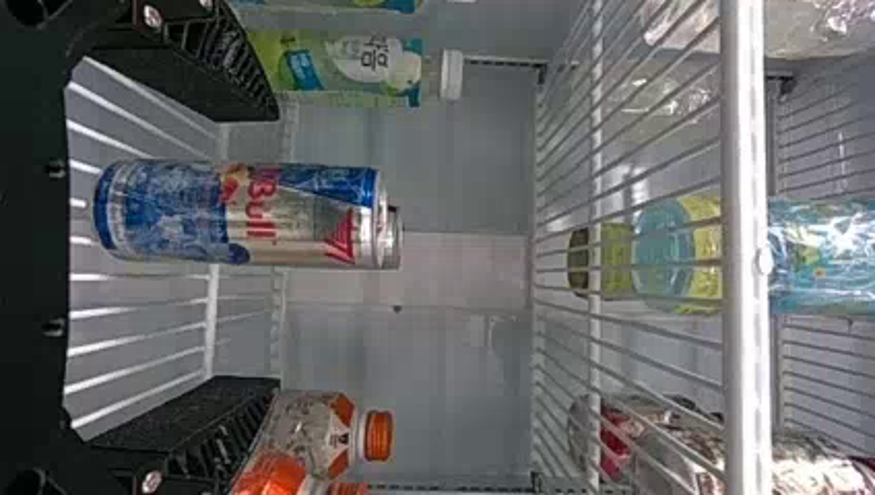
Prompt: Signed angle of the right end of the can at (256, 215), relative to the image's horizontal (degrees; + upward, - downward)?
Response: -1

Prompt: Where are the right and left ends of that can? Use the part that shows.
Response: (387, 217) and (93, 212)

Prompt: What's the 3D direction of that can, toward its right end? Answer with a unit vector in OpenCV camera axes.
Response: x=1.00, y=0.01, z=0.08

